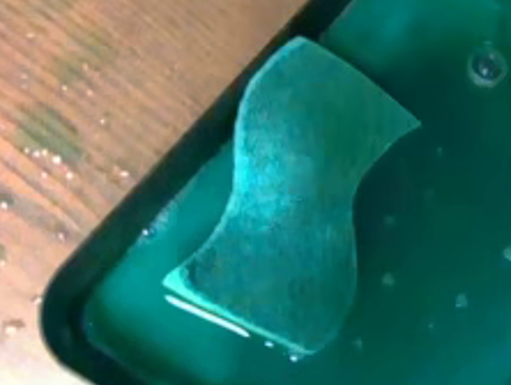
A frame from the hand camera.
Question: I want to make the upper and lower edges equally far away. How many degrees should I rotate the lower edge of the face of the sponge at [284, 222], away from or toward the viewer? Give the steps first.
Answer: Normal (right, down, forward): [0.16, -0.13, -0.98]
Result: turn it away from the viewer by 5 degrees

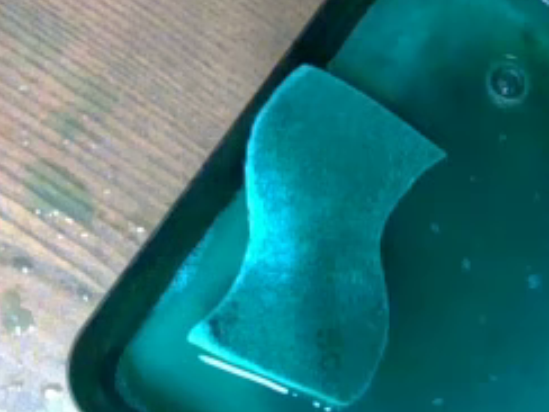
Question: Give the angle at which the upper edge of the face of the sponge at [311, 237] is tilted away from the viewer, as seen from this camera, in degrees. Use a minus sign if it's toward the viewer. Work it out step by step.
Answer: Normal (right, down, forward): [0.10, -0.17, -0.98]
Result: 7

